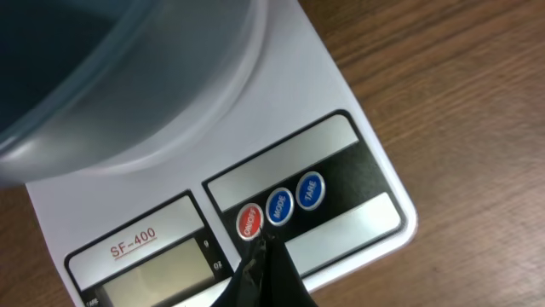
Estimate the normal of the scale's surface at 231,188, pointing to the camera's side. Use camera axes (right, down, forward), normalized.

(-0.09, -0.01, -1.00)

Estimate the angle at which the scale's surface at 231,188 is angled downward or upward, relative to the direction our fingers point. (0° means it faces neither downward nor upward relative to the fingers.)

27 degrees up

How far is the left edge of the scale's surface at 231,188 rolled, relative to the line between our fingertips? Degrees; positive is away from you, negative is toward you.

5

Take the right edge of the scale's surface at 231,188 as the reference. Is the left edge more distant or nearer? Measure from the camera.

more distant

